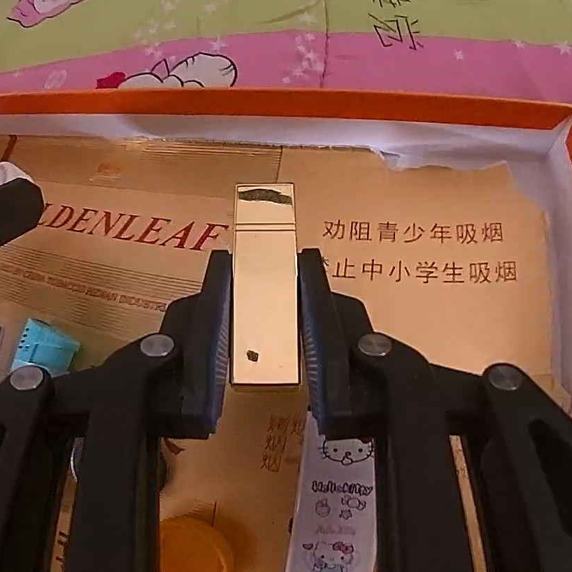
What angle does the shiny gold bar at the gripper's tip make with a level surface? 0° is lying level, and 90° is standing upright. 1°
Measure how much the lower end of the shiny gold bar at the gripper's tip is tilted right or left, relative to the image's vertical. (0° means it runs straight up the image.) 0°
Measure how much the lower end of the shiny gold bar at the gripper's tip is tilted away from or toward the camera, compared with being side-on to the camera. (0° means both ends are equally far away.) toward the camera by 19°
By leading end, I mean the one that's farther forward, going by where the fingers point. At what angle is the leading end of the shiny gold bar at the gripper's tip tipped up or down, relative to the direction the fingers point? up by 39°
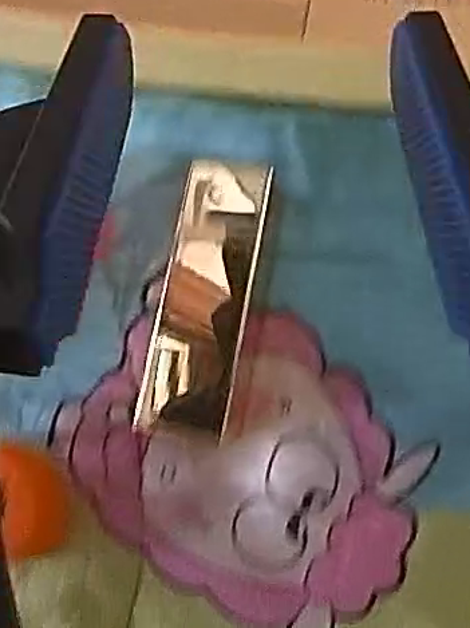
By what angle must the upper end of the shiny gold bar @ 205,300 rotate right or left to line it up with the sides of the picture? turn it left by 11°
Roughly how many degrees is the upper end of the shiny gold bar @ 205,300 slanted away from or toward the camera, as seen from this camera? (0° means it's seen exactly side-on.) away from the camera by 5°
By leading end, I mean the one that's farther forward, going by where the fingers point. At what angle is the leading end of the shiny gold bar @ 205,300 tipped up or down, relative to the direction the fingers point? up by 36°
